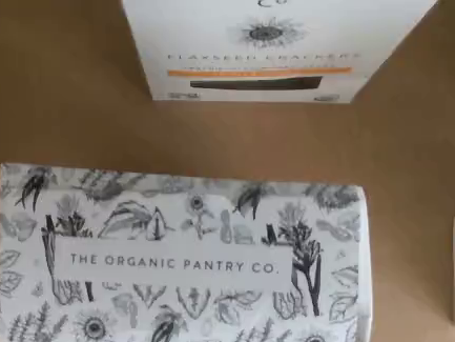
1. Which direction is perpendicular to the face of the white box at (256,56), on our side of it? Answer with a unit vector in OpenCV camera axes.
(-0.01, 0.98, -0.18)
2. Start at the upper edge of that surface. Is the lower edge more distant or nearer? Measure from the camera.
more distant
